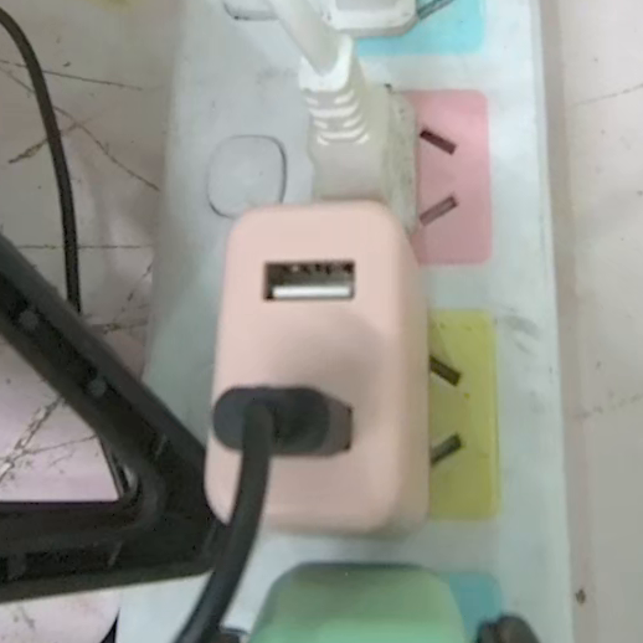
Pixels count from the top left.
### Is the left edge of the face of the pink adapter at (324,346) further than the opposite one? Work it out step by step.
Normal (right, down, forward): [-0.15, -0.21, -0.97]
Result: Yes

